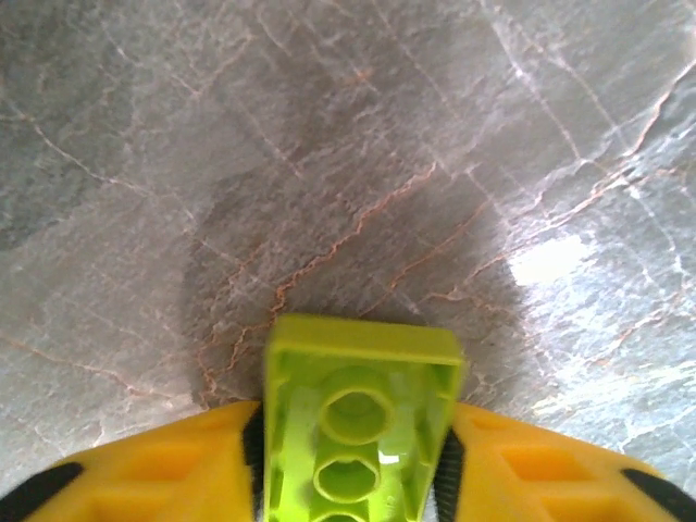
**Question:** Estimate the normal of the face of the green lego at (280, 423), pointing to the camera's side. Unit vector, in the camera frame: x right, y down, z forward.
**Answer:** (-0.01, 0.35, -0.94)

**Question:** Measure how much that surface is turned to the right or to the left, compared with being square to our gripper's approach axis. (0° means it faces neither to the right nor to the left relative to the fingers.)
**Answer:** 0°.

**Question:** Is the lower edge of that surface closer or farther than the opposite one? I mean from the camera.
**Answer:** Farther.

